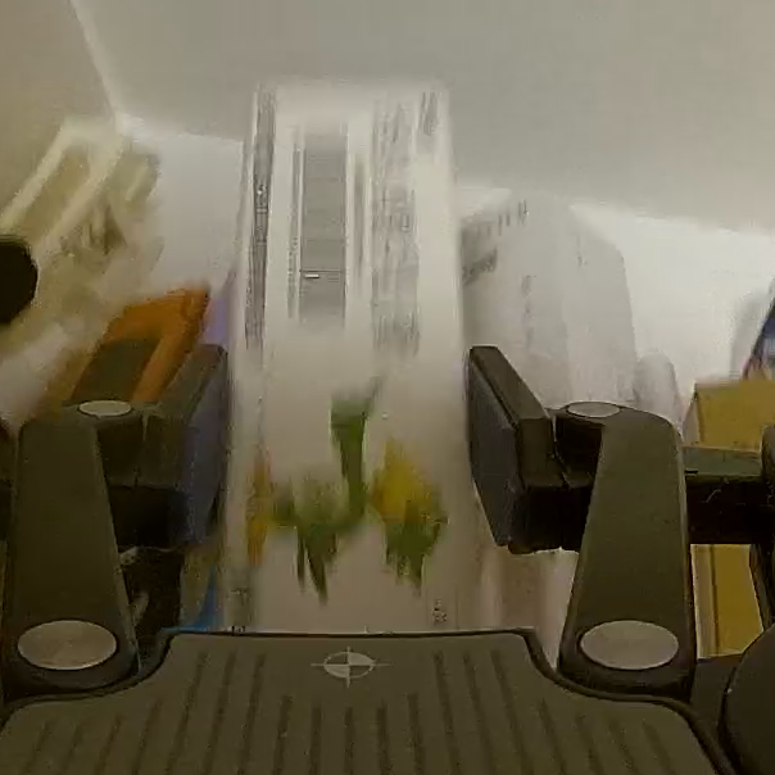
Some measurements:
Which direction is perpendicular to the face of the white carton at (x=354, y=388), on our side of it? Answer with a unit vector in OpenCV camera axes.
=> x=0.03, y=-0.34, z=-0.94
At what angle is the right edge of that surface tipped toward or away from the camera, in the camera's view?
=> 0°
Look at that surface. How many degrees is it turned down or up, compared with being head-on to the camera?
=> up by 20°
